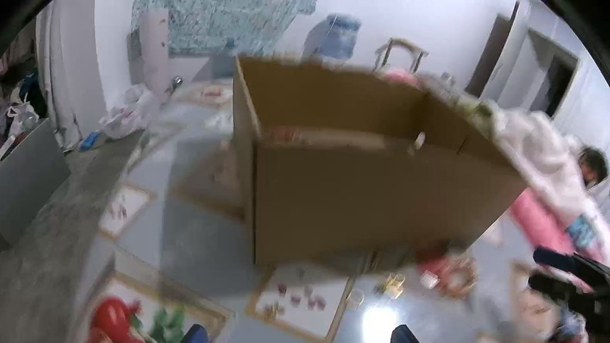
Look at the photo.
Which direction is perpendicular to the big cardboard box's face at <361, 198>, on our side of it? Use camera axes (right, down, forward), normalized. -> (0.26, 0.64, -0.72)
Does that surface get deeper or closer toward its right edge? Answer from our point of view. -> deeper
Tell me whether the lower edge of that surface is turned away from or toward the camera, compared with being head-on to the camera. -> away
